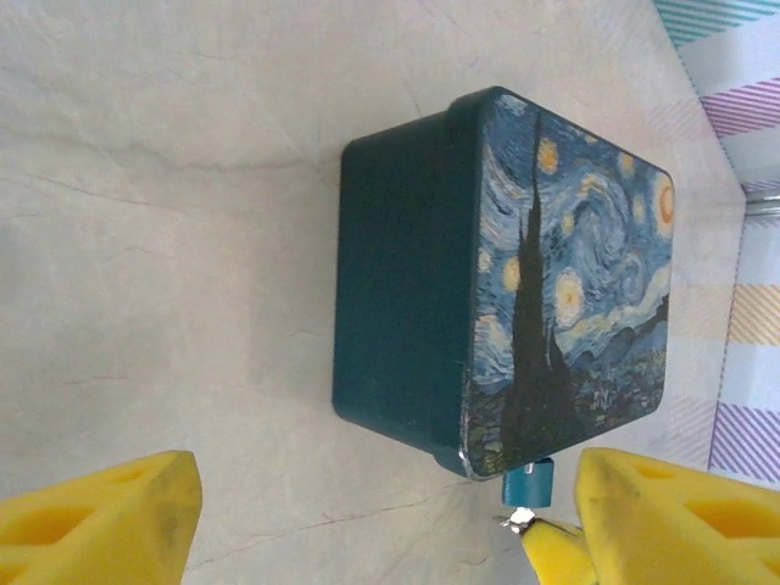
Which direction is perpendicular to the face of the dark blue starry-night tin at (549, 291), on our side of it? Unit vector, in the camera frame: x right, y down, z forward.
[0.67, 0.04, -0.74]
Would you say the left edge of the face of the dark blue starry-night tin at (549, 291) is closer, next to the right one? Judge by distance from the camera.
Yes.
